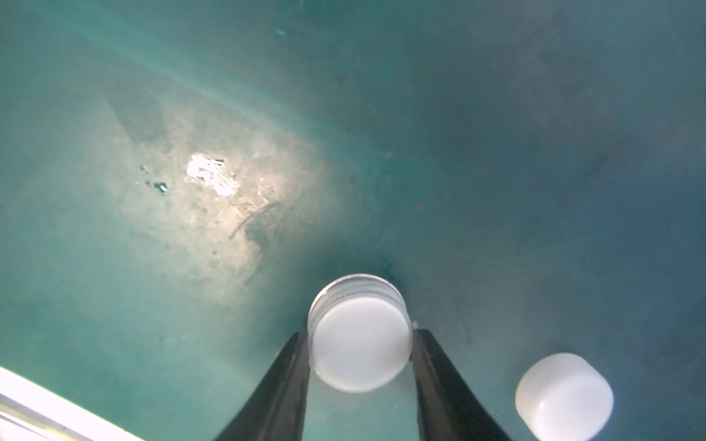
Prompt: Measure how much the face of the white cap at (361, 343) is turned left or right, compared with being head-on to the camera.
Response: 7° right.

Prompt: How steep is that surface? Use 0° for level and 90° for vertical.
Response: 4°.

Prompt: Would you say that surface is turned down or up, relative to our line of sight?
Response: Down.

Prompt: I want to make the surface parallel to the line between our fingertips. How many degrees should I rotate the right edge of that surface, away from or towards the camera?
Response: Turn it 4° towards the camera.

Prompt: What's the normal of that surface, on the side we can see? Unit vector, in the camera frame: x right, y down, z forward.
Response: [0.07, 0.20, -0.98]

